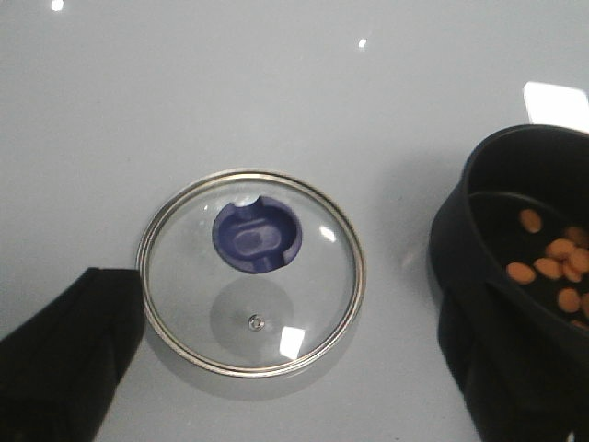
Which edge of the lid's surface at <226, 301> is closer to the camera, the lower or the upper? lower
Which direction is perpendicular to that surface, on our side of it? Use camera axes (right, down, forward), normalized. x=0.12, y=-0.49, z=-0.87
